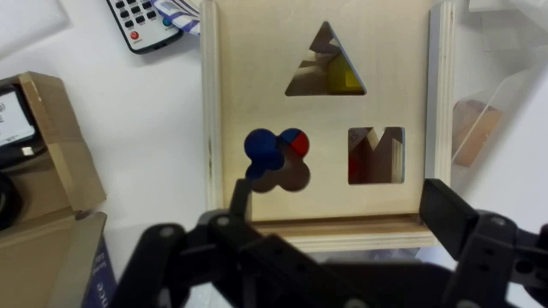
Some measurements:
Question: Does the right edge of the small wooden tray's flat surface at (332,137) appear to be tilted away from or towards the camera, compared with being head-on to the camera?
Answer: away

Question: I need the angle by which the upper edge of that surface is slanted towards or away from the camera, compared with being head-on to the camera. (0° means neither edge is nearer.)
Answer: 0°

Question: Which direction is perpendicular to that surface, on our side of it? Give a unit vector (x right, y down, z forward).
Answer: [0.07, 0.04, -1.00]

